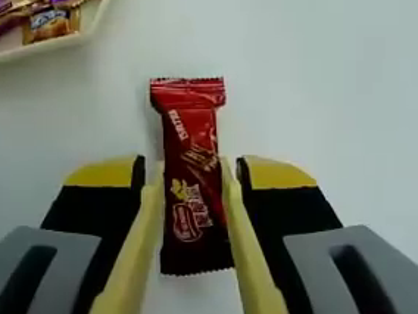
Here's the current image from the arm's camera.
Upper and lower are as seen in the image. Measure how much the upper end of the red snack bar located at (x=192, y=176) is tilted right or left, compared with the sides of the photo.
left by 4 deg
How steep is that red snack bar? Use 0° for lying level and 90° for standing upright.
17 deg
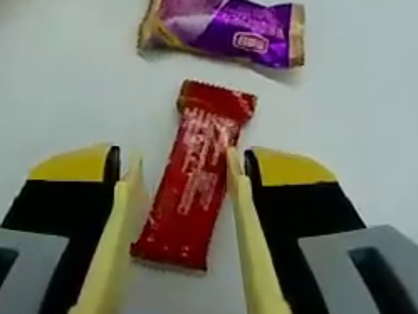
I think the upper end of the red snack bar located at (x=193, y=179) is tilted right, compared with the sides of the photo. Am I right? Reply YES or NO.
YES
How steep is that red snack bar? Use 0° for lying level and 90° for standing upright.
2 deg
